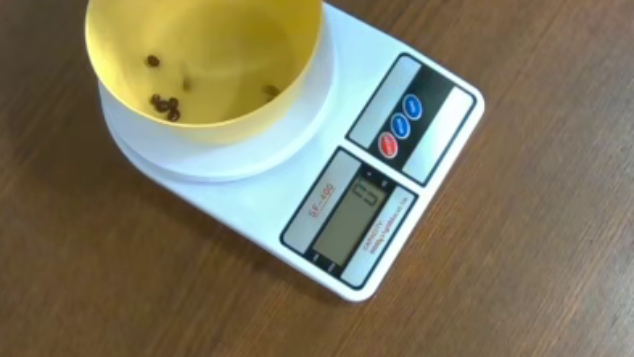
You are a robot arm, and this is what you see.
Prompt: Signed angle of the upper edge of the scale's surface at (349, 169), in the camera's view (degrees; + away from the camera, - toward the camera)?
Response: 20

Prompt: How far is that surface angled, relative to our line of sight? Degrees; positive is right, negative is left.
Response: 7

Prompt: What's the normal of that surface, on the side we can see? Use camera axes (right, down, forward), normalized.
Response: x=0.05, y=-0.32, z=-0.95

